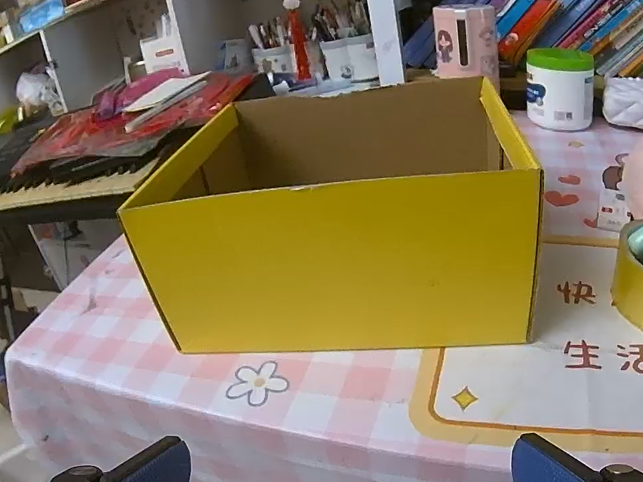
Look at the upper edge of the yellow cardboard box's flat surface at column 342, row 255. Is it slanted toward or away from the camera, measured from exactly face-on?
toward

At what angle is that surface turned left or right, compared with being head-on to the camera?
left by 6 degrees

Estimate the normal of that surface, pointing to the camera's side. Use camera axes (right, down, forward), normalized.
(-0.13, 0.53, -0.84)

